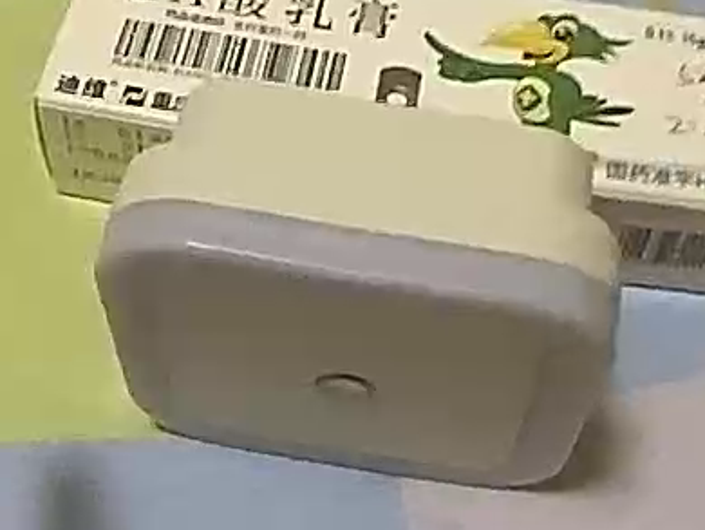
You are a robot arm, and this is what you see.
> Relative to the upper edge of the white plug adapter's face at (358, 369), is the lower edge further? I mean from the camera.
Yes
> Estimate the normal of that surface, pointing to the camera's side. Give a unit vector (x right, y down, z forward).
x=-0.16, y=0.85, z=-0.50
